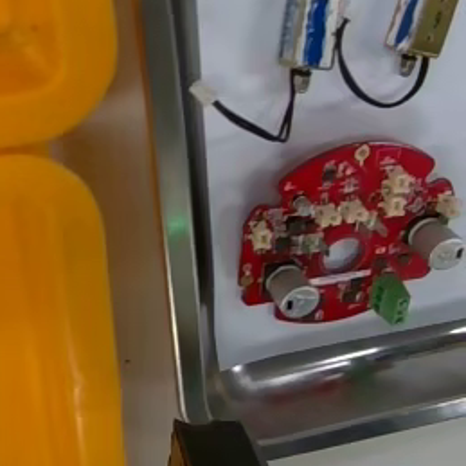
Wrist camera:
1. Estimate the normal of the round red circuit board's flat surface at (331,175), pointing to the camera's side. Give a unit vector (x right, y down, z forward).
[0.38, 0.58, -0.72]
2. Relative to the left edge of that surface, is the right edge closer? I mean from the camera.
No
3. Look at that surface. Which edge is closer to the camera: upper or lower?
Upper
